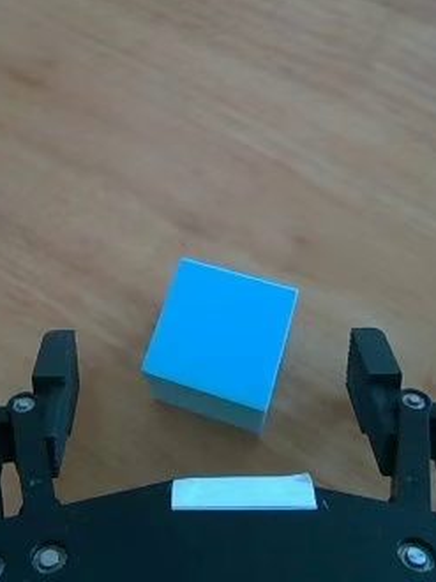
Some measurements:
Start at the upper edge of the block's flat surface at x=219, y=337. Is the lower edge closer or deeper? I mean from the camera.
Closer.
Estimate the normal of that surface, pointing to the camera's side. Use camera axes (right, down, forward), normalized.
[-0.02, -0.33, -0.94]
